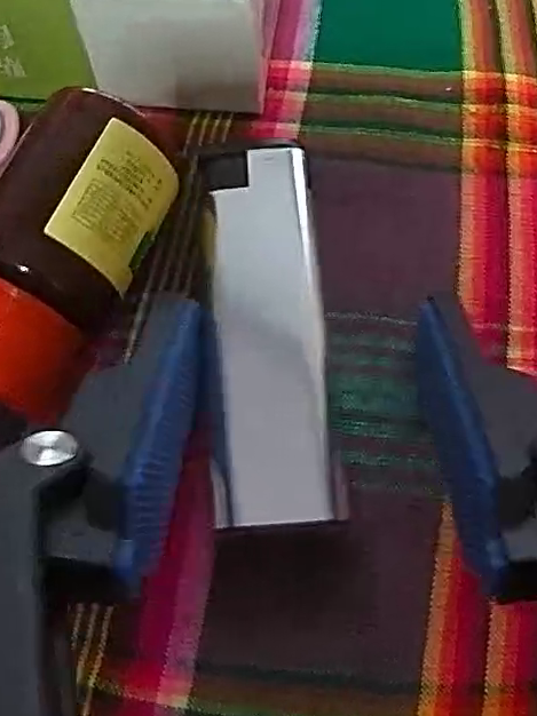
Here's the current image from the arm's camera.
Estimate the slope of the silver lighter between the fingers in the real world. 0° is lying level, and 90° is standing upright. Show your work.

Ends: upper <258, 145>; lower <280, 528>
Axis, lower to upper (right, down, forward): [-0.05, -0.95, 0.29]
Up: [-0.05, -0.35, -0.94]
Result: 3 degrees

